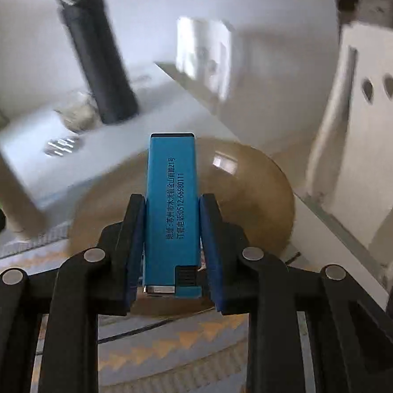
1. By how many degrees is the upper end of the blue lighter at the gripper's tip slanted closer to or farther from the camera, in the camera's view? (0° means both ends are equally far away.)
15 deg farther from the camera.
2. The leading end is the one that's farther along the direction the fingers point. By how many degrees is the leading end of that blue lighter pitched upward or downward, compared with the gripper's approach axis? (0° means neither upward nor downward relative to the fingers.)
44 deg upward.
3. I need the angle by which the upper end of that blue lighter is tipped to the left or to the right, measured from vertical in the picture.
1 deg to the right.
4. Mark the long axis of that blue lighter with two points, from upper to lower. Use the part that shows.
(173, 133) and (170, 298)
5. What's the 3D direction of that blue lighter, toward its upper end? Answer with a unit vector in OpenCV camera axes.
[-0.02, -0.95, 0.31]
